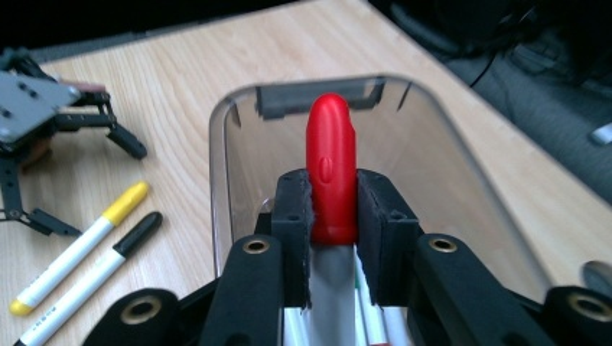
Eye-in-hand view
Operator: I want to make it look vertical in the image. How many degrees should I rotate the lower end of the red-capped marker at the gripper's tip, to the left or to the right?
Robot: Turn it left by 2°.
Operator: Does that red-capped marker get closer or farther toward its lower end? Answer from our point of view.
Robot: Closer.
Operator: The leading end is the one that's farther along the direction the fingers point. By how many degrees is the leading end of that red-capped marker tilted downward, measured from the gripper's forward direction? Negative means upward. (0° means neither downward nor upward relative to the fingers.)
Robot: -58
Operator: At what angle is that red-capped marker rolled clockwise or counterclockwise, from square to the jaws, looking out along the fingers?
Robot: CCW by 1°.
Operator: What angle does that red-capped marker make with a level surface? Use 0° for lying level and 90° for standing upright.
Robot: 19°.
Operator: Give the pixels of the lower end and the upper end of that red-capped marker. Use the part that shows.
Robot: (336, 244) and (329, 94)
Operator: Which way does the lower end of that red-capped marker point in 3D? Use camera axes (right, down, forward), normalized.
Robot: [0.02, 0.97, -0.25]
